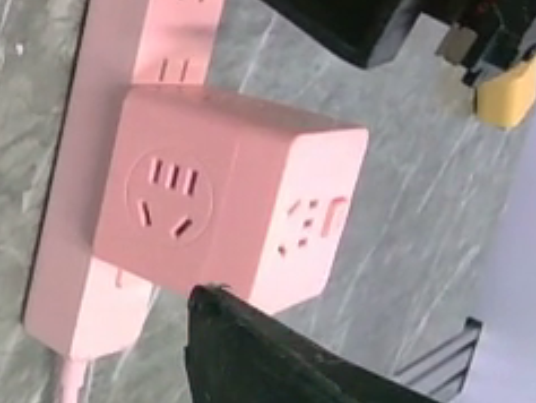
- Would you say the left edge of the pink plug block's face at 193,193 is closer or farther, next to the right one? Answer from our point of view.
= Farther.
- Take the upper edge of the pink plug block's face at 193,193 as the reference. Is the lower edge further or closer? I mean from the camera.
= Further.
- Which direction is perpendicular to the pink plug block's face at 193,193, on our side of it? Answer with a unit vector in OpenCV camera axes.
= x=-0.47, y=0.14, z=-0.87
